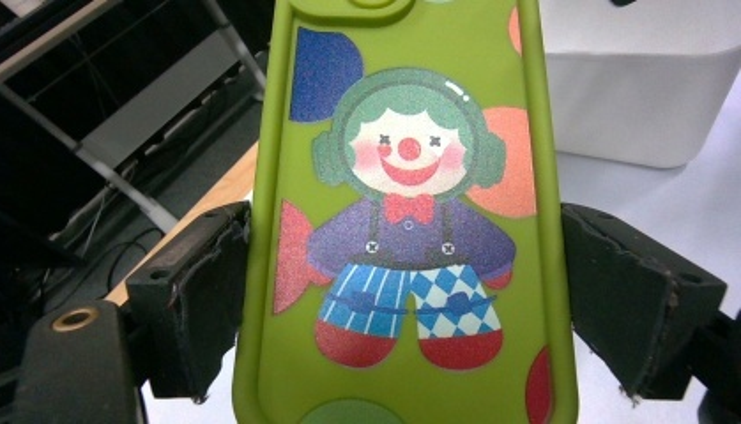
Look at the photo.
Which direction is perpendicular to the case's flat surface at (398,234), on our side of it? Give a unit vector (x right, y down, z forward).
[0.00, -0.25, -0.97]
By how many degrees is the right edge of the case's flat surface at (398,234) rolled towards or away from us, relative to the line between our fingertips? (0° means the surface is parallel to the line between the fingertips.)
towards by 1°
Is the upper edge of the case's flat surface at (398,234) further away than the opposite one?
yes
